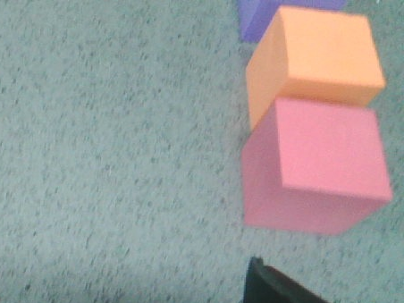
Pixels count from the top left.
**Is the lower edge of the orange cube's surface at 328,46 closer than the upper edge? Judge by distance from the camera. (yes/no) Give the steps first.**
Normal (right, down, forward): x=0.23, y=-0.52, z=-0.82
Result: Yes.

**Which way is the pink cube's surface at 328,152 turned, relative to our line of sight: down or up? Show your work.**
Normal (right, down, forward): x=0.24, y=-0.51, z=-0.82
Result: Up.

